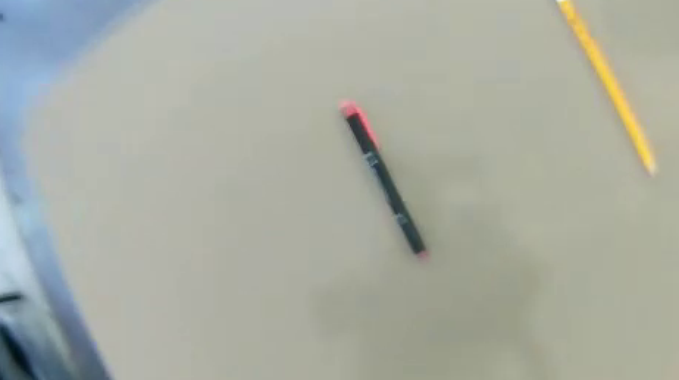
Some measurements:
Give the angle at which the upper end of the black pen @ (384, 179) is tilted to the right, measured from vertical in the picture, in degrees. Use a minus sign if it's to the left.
-26
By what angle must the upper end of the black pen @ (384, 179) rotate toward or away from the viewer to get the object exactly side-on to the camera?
Turn it 9 degrees toward the viewer.
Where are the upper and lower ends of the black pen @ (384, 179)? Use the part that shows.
(347, 101) and (422, 258)
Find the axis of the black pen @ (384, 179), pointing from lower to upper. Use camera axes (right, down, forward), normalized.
x=-0.42, y=-0.89, z=0.17
